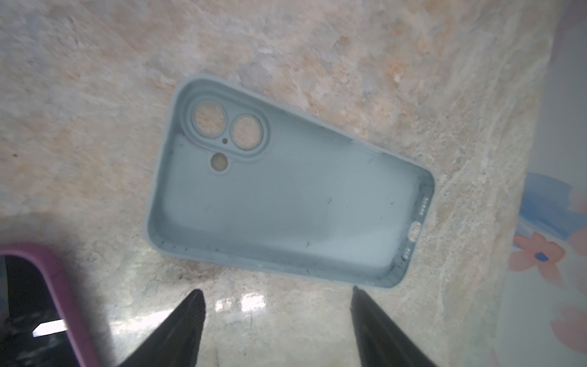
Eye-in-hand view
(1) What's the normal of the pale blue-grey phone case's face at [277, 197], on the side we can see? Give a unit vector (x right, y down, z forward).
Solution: x=0.32, y=0.17, z=-0.93
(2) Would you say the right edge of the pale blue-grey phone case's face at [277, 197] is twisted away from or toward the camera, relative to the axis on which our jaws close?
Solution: Away
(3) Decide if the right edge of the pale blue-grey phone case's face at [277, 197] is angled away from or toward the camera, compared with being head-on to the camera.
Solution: Away
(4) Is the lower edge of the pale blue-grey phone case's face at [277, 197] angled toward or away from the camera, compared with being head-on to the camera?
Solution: Away
